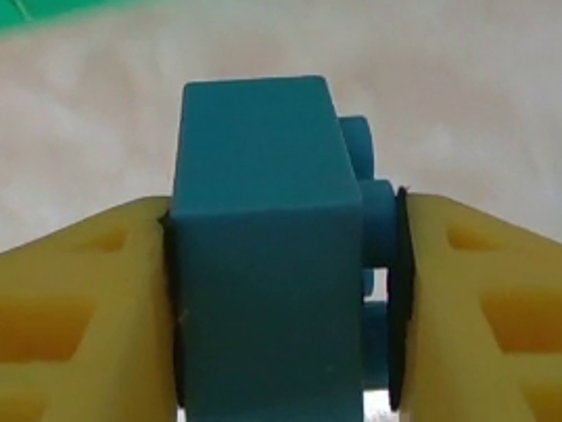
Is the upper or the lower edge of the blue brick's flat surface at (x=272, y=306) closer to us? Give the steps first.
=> Normal (right, down, forward): [0.07, 0.48, -0.87]
Result: The upper edge
